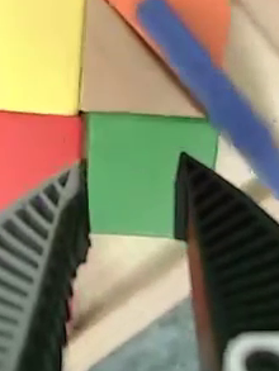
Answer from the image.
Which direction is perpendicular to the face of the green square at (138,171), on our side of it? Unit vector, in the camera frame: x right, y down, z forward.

[-0.01, 0.31, -0.95]

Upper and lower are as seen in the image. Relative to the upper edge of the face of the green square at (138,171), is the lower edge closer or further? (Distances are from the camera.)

Further

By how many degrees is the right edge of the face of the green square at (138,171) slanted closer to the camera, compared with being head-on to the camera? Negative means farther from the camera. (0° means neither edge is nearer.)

1

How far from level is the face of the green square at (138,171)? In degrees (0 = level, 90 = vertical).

2°

